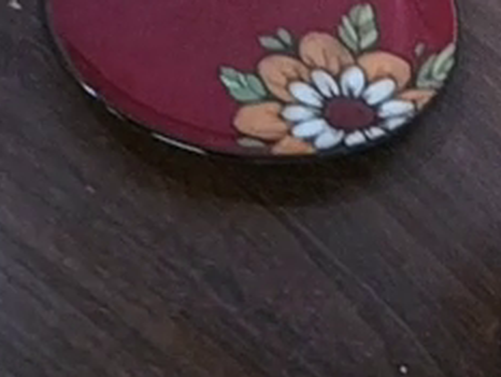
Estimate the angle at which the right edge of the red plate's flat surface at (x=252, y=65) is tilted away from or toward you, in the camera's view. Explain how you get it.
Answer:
Normal (right, down, forward): [0.12, -0.46, -0.88]
Result: Away by 8 deg
